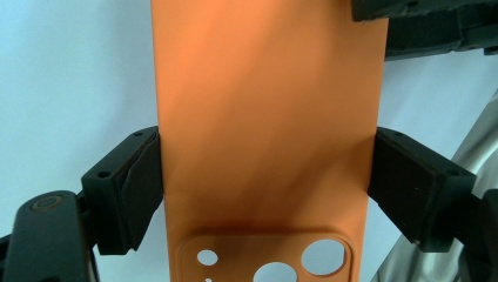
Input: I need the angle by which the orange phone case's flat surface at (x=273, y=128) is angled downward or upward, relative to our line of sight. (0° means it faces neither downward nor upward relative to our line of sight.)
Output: Down by 9 deg
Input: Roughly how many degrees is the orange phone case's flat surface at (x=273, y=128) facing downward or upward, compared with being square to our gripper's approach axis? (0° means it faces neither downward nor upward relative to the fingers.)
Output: Up by 6 deg
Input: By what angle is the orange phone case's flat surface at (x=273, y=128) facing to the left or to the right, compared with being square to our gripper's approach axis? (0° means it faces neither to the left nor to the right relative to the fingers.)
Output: Right by 1 deg
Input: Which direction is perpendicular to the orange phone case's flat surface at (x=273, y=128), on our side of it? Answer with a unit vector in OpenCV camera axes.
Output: x=0.02, y=0.21, z=-0.98
